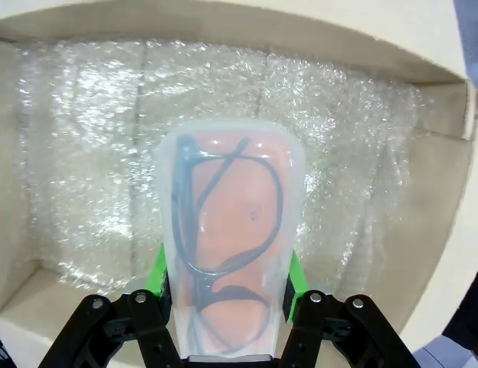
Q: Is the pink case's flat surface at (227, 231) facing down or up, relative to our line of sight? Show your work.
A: Normal (right, down, forward): (0.07, 0.19, -0.98)
Result: Down.
